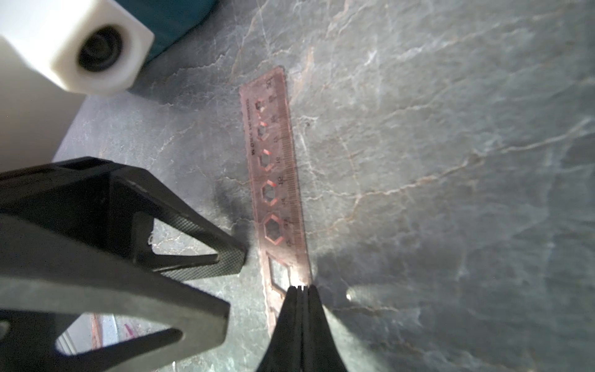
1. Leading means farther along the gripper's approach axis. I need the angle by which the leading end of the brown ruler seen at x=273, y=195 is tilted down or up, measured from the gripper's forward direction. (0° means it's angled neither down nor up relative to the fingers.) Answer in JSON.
{"direction": "up", "degrees": 60}
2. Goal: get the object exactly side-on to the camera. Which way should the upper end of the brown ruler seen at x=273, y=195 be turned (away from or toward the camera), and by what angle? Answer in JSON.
{"turn": "toward", "degrees": 1}
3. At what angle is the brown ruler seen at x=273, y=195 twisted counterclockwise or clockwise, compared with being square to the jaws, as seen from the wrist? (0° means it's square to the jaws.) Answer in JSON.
{"direction": "counterclockwise", "degrees": 8}
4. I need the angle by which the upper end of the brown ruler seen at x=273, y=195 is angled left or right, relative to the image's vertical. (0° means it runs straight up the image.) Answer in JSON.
{"direction": "left", "degrees": 6}
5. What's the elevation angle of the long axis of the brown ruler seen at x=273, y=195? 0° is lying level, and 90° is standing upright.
2°
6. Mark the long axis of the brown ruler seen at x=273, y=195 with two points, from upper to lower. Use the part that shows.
x=261, y=67 and x=286, y=329
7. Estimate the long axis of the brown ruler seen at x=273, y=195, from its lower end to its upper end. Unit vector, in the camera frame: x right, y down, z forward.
[-0.11, -0.99, 0.05]
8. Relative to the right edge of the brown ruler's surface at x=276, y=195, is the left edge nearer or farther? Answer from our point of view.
farther
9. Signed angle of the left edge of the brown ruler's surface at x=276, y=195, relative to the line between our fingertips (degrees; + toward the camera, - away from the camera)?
-33
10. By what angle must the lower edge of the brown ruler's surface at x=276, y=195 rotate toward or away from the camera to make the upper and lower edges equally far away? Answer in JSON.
{"turn": "toward", "degrees": 4}
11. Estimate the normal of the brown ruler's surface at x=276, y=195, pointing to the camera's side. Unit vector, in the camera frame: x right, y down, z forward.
[-0.55, 0.02, -0.83]
